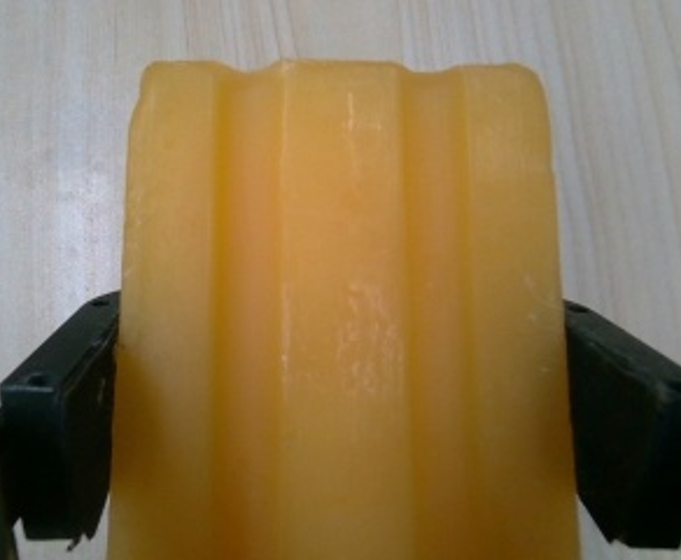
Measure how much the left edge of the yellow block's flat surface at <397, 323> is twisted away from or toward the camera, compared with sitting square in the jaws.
Toward the camera by 4°.
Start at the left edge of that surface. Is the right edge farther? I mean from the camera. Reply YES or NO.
YES
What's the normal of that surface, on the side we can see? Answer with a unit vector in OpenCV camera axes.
[0.20, -0.12, -0.97]
